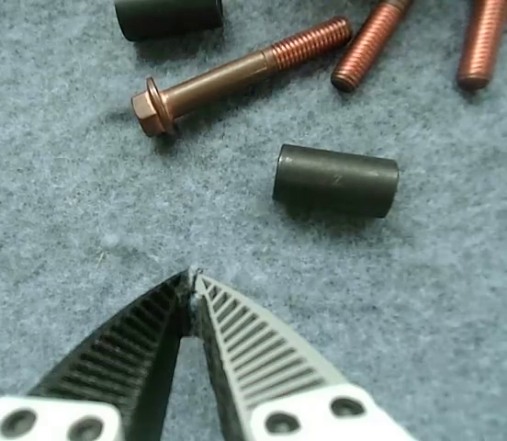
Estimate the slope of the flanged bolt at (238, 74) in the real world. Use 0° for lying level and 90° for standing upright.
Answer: 7°.
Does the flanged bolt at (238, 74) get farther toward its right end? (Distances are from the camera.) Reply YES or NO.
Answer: YES
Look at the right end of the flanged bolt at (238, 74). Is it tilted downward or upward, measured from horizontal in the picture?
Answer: Up.
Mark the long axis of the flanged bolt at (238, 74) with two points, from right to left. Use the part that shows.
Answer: (351, 26) and (136, 118)
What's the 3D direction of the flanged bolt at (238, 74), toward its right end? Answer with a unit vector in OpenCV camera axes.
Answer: [0.91, -0.39, 0.11]
